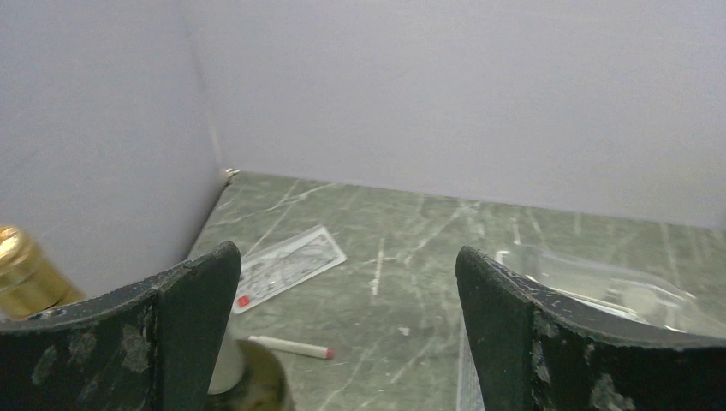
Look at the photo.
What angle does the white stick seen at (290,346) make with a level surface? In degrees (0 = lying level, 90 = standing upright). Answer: 1°
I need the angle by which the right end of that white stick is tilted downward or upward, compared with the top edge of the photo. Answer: 11° down
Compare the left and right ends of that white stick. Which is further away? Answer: left
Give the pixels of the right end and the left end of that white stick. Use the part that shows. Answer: (333,355) and (246,338)
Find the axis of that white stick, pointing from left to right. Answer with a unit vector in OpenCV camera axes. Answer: [0.98, 0.15, -0.09]
